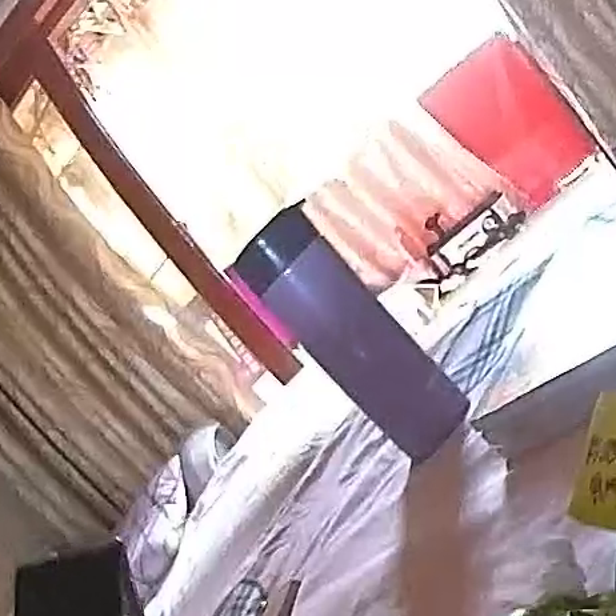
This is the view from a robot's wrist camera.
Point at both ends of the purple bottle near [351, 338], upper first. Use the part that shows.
[262, 230] and [446, 442]
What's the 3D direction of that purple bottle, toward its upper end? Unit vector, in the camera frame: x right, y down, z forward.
(-0.68, -0.73, 0.02)
